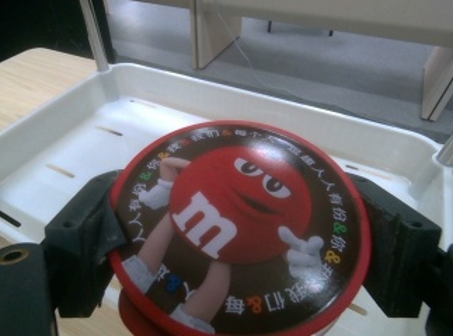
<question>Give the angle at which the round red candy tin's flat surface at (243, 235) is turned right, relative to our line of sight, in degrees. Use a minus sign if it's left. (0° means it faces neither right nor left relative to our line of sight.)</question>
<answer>8</answer>
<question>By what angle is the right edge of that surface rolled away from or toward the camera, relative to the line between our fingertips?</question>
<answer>0°</answer>
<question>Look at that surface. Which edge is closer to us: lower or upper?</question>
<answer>lower</answer>
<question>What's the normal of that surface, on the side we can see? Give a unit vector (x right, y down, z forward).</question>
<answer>[0.08, -0.62, -0.78]</answer>
